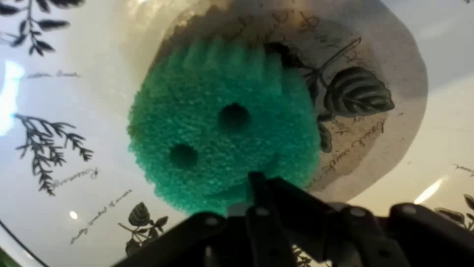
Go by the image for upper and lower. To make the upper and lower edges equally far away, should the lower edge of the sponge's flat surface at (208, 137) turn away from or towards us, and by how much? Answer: Turn it towards us by 24°.
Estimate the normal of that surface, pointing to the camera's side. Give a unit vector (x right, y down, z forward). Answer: [-0.04, 0.39, -0.92]
